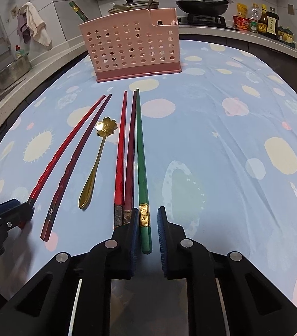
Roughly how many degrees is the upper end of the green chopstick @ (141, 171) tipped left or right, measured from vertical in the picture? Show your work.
Ends: upper (137, 89); lower (147, 254)
Result: left by 3°

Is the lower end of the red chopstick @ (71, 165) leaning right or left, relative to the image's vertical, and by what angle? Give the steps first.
Ends: lower (43, 240); upper (111, 94)
Result: left by 25°

